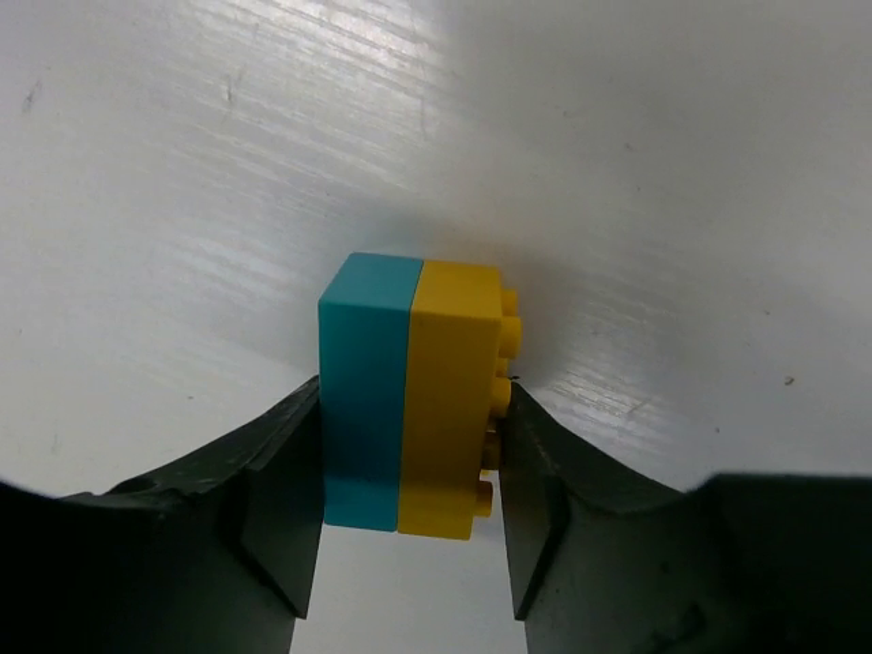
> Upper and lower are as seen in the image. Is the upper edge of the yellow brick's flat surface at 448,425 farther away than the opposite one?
no
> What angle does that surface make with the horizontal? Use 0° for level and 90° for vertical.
3 degrees
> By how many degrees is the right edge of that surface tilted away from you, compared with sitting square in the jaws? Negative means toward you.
-2
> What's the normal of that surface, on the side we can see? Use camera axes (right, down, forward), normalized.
(-0.04, 0.41, -0.91)
